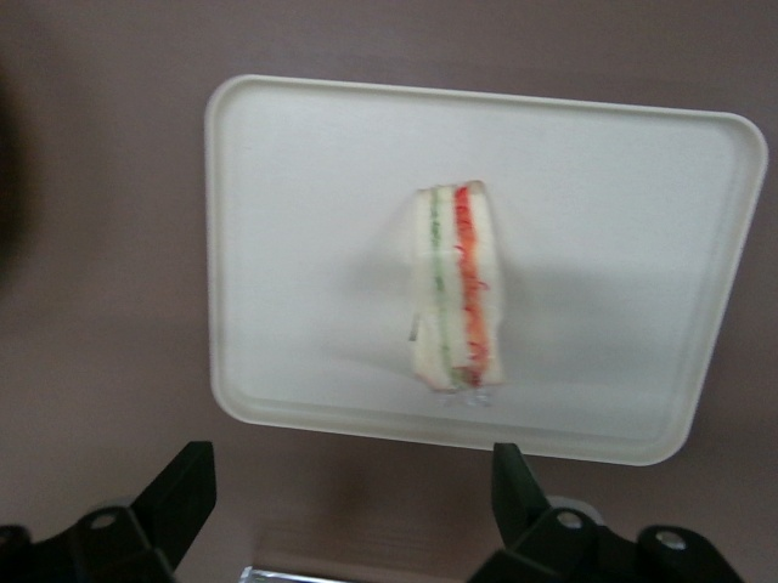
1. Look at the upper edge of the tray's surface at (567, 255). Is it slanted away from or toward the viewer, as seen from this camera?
toward
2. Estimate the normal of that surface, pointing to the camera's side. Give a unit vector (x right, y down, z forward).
x=-0.09, y=0.26, z=-0.96
